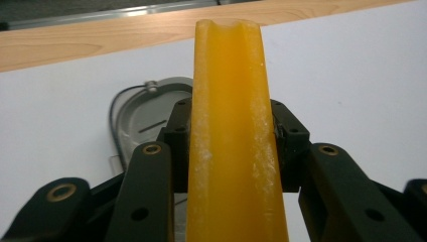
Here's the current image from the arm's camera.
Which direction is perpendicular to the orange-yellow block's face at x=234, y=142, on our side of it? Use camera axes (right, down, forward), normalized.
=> x=0.01, y=-0.41, z=-0.91
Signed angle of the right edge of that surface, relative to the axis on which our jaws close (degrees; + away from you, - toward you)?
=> 1
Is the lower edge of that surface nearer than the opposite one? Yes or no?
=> yes
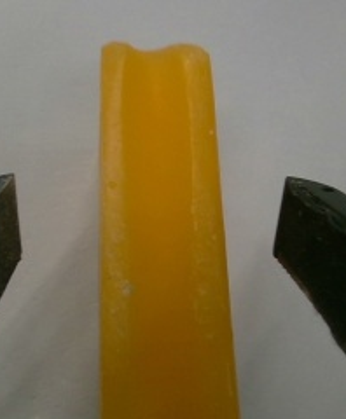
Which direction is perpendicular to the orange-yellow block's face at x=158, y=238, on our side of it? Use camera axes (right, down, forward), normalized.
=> x=0.13, y=-0.24, z=-0.96
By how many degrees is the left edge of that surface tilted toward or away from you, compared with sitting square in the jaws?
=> 0 degrees
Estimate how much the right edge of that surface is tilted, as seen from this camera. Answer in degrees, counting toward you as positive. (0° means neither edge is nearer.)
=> -5
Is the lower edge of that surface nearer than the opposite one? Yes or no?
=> yes
